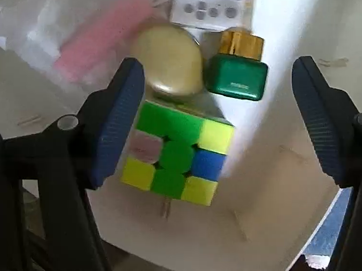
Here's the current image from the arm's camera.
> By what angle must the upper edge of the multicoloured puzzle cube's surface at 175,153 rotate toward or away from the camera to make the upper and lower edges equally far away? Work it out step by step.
Normal (right, down, forward): (-0.03, 0.23, -0.97)
Result: turn it 17° away from the camera
